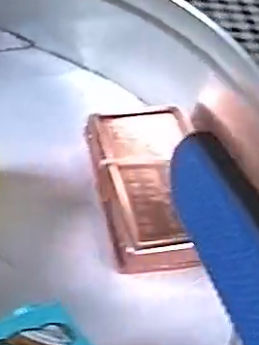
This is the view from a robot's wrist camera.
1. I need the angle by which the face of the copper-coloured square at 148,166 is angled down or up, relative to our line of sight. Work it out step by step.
Normal (right, down, forward): [0.16, -0.69, -0.70]
Result: up by 45 deg
